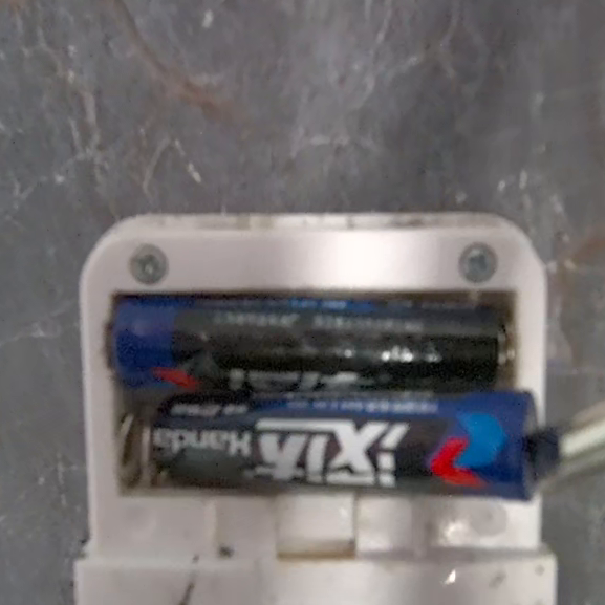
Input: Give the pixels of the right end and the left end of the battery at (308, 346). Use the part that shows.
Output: (507, 352) and (109, 340)
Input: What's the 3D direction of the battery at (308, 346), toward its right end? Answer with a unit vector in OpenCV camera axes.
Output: (1.00, 0.03, -0.01)
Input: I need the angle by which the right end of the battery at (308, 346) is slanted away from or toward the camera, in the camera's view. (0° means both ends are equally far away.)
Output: 0 deg
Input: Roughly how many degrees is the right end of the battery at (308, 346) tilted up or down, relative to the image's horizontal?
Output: down by 2 deg
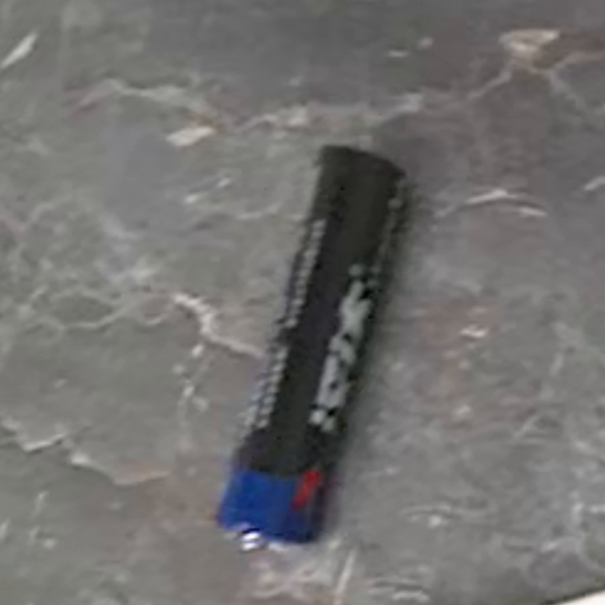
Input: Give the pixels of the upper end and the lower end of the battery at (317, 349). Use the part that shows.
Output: (373, 154) and (261, 546)
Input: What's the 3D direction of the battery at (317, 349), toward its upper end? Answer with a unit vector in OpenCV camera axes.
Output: (0.28, -0.93, 0.25)
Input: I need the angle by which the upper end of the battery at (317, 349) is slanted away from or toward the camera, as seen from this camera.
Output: away by 13 deg
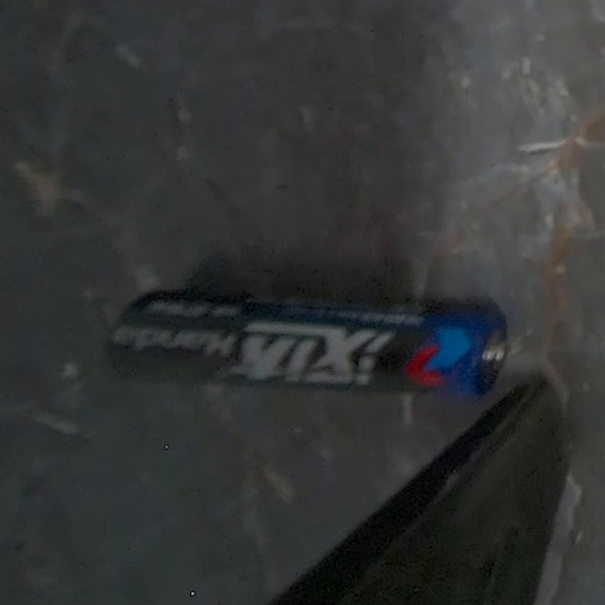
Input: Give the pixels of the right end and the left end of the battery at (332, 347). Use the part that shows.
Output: (505, 356) and (109, 335)
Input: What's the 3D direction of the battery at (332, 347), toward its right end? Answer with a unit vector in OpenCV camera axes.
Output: (0.86, 0.16, -0.48)
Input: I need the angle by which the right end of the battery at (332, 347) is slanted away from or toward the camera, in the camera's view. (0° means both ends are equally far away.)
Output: toward by 28 deg
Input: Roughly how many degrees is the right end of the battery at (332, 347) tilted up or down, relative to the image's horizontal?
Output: down by 3 deg
